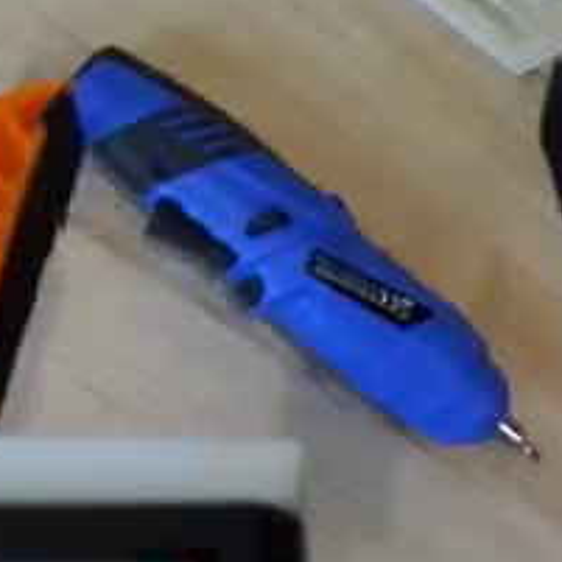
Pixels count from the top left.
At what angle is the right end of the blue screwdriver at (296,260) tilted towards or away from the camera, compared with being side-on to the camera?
7° away from the camera

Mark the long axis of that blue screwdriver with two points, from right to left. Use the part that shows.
(531,465) and (79,71)

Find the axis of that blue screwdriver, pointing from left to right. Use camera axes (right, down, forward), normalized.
x=0.76, y=0.65, z=0.11

